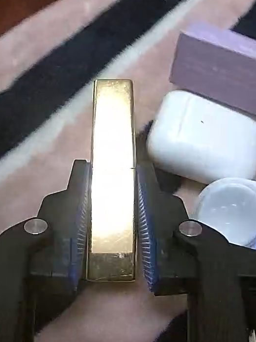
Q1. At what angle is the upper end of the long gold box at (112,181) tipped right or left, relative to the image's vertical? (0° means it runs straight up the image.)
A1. 0 degrees.

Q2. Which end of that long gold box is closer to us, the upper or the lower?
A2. Lower.

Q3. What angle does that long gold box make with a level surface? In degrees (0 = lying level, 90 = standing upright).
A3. 5 degrees.

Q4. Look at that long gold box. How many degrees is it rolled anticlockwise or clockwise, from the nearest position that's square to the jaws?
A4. 1 degree clockwise.

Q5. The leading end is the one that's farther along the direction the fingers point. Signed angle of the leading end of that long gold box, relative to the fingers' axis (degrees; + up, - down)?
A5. 47

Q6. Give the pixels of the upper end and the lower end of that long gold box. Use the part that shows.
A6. (113,79) and (112,282)

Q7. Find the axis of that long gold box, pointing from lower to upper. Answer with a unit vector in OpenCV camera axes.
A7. [-0.01, -0.97, 0.24]

